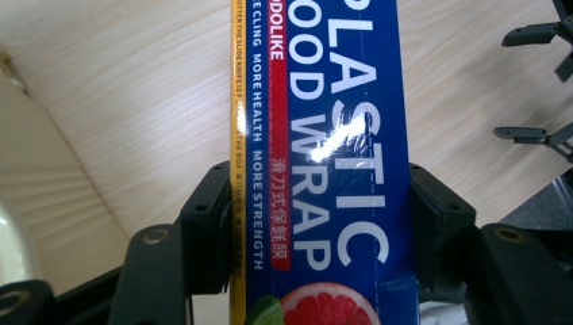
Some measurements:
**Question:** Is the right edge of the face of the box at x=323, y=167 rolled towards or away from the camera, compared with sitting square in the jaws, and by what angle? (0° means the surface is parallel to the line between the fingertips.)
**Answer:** 4° away from the camera

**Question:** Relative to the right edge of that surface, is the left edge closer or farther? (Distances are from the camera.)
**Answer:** Closer

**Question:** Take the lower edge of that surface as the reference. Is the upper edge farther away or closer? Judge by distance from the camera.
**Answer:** Farther away

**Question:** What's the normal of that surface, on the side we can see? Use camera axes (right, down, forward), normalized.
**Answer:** x=0.07, y=-0.18, z=-0.98

